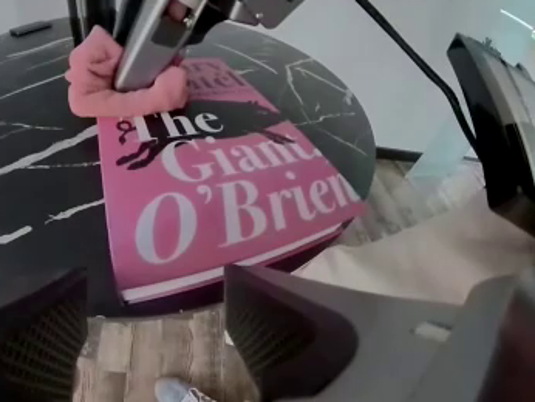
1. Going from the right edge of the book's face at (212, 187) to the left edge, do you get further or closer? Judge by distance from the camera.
Closer.
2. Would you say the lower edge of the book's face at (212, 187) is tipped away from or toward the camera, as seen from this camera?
Toward.
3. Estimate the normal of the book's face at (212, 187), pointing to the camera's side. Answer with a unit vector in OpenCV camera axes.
x=0.36, y=-0.59, z=-0.72
